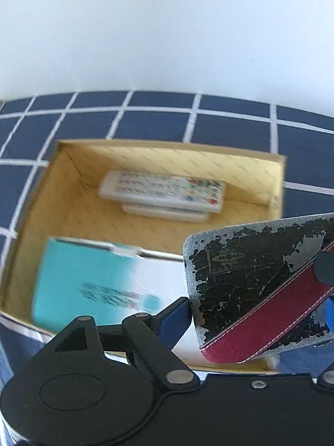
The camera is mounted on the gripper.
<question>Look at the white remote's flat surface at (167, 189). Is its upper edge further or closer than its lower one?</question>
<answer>Further</answer>
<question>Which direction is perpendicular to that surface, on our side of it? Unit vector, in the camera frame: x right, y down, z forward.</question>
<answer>x=-0.12, y=-0.46, z=-0.88</answer>
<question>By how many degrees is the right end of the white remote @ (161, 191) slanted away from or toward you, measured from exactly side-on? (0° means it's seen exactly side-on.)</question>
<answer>Toward me by 15°</answer>
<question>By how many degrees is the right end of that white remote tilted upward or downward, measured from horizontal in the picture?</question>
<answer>Downward by 8°</answer>
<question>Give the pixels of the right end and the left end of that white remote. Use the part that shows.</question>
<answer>(223, 200) and (100, 183)</answer>
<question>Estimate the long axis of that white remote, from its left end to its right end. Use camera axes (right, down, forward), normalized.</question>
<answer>x=0.97, y=0.15, z=-0.21</answer>
